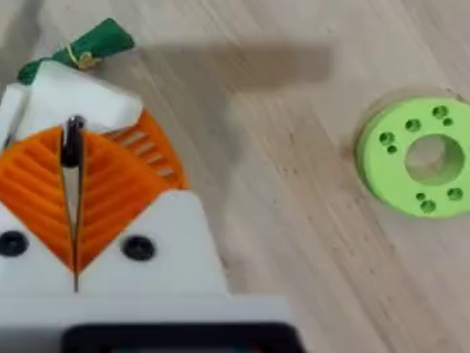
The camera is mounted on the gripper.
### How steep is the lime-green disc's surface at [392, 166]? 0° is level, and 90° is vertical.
1°.

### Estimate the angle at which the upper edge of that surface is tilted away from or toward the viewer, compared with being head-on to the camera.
Toward by 13°.

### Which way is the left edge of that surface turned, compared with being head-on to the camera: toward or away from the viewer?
Toward.

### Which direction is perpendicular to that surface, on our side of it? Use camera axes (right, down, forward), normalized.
x=0.13, y=0.24, z=-0.96

